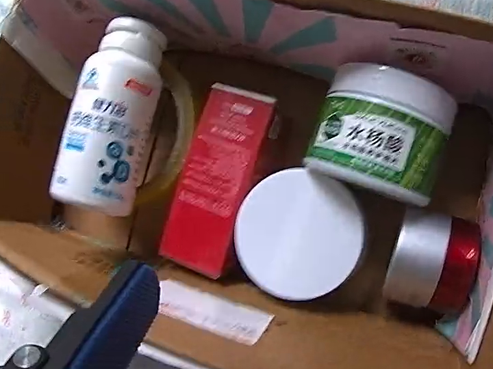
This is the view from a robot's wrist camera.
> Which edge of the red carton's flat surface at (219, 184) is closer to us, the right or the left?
the right edge
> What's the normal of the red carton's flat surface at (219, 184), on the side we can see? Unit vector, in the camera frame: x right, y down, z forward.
x=-0.30, y=-0.07, z=-0.95
